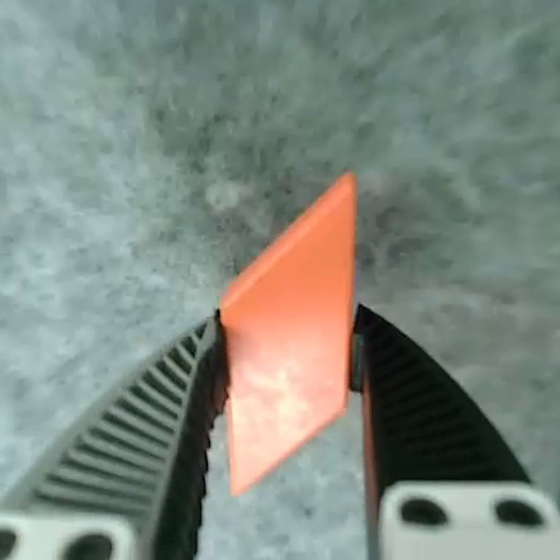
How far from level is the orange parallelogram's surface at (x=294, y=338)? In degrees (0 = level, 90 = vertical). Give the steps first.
Normal (right, down, forward): [-0.15, 0.36, -0.92]
Up: [0.02, 0.47, -0.88]
Result: 12°
